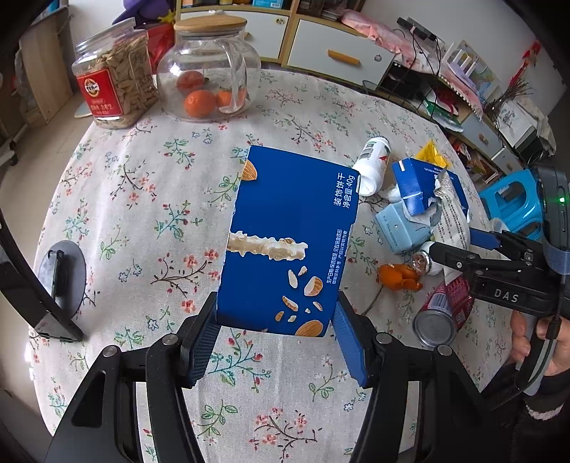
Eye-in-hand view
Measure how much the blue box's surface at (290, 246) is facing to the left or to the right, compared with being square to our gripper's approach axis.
right by 3°

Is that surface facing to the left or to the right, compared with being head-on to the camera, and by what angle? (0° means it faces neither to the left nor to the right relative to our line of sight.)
right by 7°

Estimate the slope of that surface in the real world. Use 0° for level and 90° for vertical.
29°

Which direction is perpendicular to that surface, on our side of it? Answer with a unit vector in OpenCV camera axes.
x=0.10, y=0.05, z=-0.99

